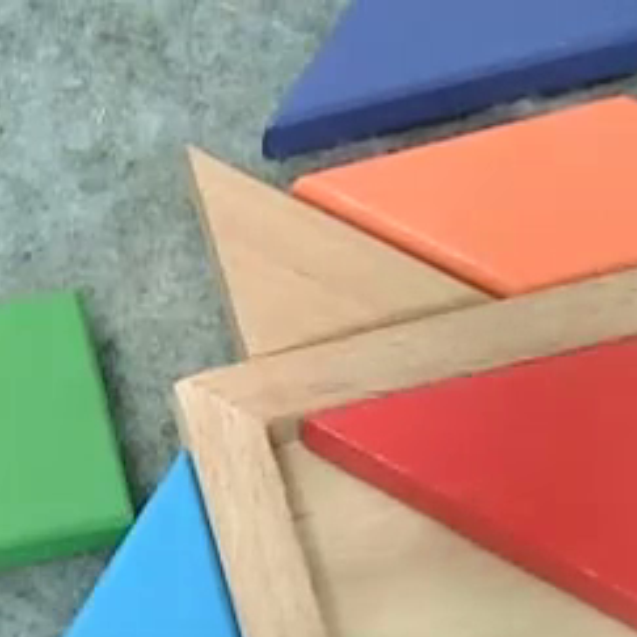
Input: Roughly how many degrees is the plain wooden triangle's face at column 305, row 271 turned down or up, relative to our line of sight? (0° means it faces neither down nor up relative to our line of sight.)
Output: 34° up
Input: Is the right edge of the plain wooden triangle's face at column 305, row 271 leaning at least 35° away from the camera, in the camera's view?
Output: no
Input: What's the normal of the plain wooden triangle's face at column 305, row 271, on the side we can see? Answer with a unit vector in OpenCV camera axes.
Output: x=0.21, y=-0.52, z=-0.83
